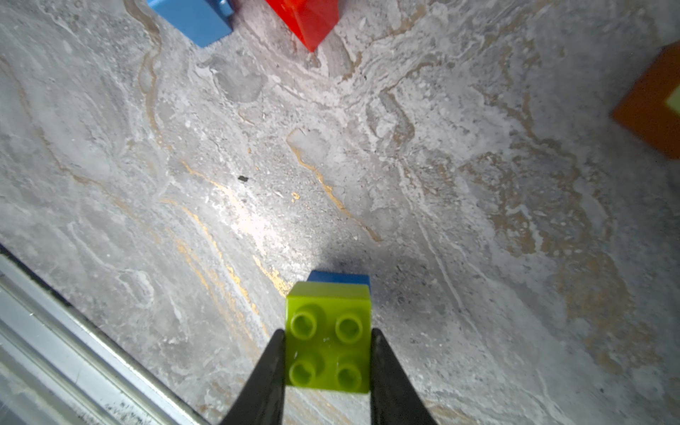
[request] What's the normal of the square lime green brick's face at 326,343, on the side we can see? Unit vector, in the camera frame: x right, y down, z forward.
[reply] x=-0.05, y=-0.06, z=-1.00
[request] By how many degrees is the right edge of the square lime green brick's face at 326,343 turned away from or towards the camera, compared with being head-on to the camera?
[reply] 6 degrees towards the camera
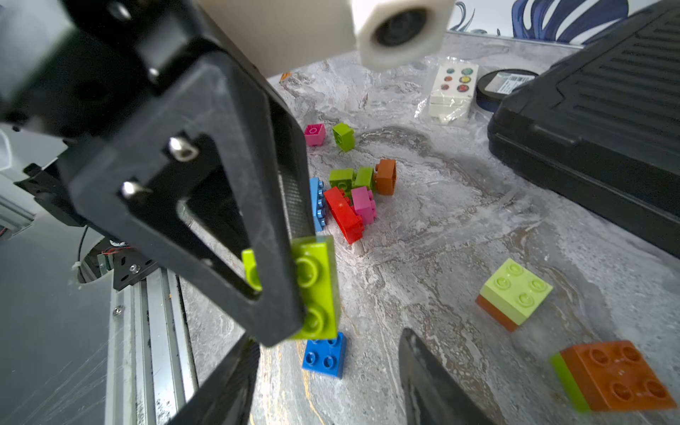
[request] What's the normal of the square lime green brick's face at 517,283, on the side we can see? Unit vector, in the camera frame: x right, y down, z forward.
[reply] x=-0.21, y=-0.60, z=-0.77
